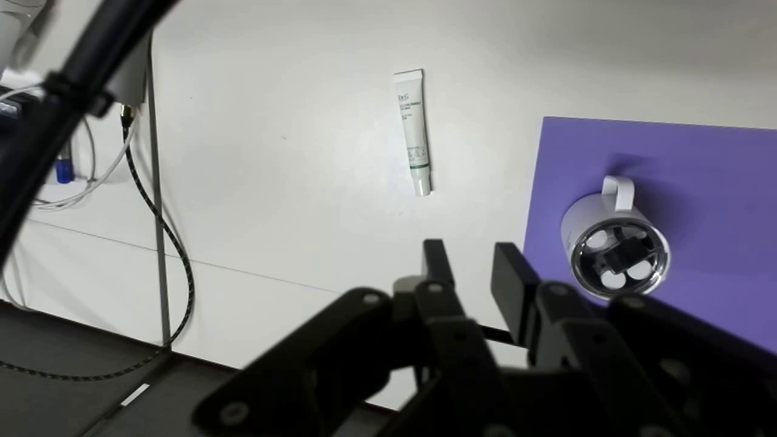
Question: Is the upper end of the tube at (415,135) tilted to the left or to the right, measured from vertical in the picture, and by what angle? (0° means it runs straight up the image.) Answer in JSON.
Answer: {"direction": "left", "degrees": 8}

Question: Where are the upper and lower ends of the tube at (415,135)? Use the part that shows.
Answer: (406,71) and (423,196)

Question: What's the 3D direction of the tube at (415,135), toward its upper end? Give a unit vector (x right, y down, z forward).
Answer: x=-0.15, y=-0.98, z=-0.16

